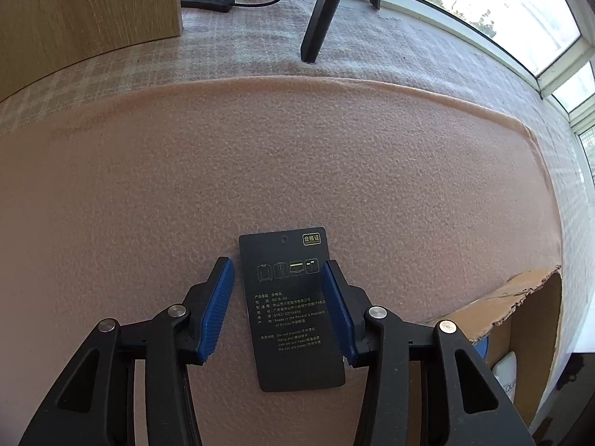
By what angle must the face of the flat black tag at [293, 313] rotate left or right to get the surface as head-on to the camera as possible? Turn it left by 11 degrees.
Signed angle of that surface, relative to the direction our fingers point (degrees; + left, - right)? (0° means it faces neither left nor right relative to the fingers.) -7
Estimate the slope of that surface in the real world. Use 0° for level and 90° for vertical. 2 degrees.
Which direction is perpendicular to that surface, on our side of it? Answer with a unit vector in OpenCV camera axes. x=0.20, y=-0.17, z=-0.96
